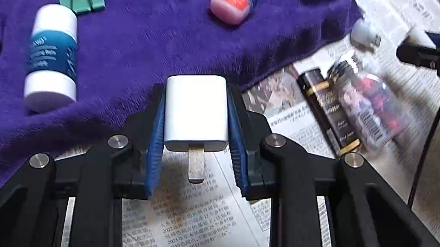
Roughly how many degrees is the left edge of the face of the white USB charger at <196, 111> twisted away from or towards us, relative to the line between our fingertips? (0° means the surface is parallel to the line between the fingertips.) 2 deg away from us
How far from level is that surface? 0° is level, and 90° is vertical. 10 deg
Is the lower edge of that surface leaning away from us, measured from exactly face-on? no
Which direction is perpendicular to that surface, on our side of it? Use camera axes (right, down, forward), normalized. [0.07, -0.24, -0.97]
